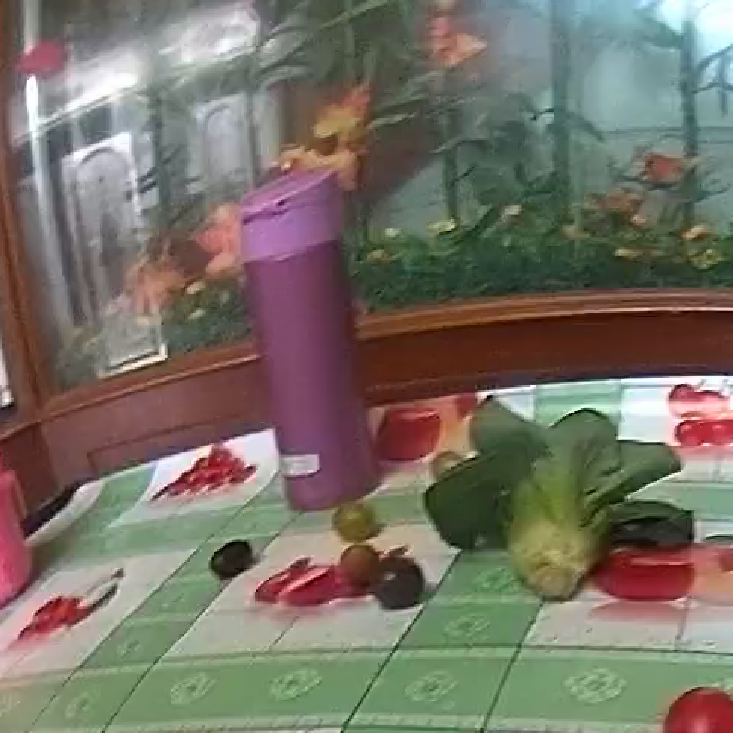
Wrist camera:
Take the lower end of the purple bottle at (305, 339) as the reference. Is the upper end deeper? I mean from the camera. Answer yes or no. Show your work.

Ends: upper (283, 175); lower (335, 505)
Axis, lower to upper (right, down, forward): x=-0.18, y=-0.96, z=-0.20
Result: no

